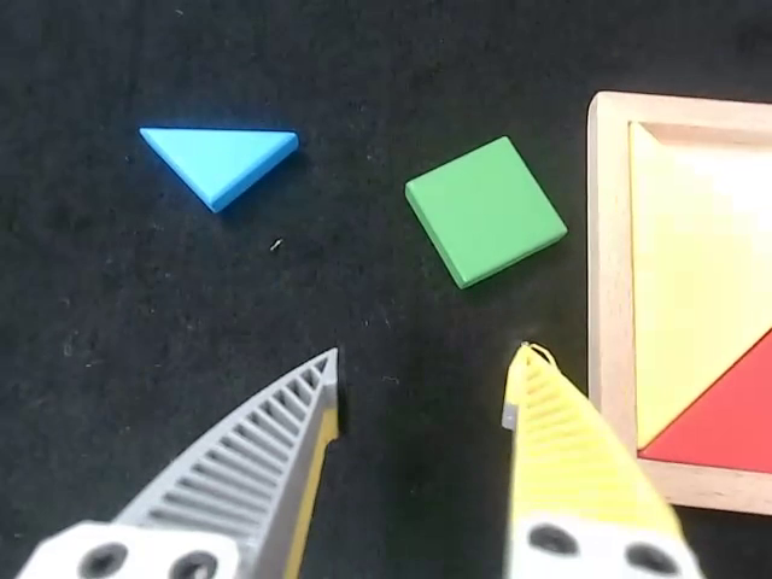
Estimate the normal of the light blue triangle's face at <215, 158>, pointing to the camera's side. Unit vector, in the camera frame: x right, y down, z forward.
(0.03, -0.28, -0.96)
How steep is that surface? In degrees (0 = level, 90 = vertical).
3 deg
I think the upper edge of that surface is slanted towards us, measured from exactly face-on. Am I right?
no
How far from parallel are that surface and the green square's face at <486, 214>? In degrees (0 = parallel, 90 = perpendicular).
3 deg
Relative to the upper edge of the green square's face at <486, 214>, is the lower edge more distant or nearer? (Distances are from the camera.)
nearer
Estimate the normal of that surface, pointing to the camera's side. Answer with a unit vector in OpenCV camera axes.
(0.04, -0.23, -0.97)
